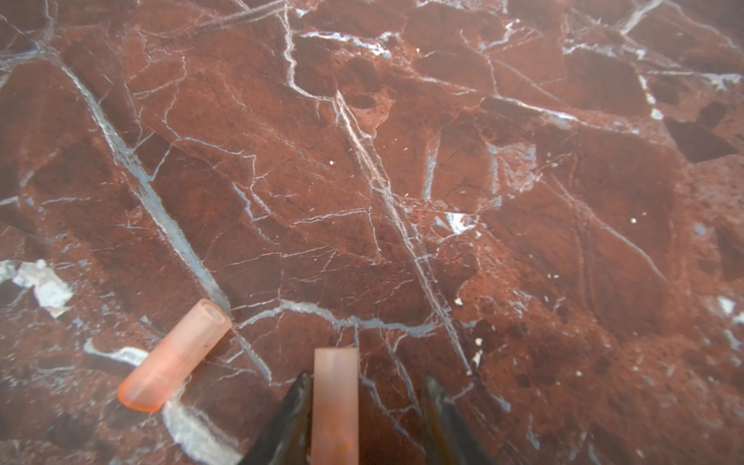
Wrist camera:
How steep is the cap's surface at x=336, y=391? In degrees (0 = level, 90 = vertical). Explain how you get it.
Normal (right, down, forward): x=0.03, y=-0.33, z=-0.94
Up: x=0.01, y=-0.34, z=-0.94
Result: 1°

